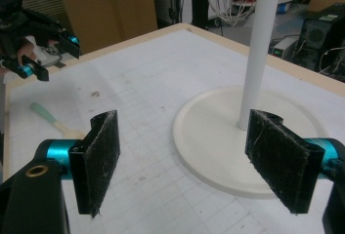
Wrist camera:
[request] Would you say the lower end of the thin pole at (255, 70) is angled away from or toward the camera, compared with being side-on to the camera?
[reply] away
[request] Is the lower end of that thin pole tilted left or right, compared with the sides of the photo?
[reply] left
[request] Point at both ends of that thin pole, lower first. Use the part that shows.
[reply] (242, 130) and (269, 0)
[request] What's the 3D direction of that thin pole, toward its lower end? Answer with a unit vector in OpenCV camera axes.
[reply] (0.06, 0.76, 0.65)
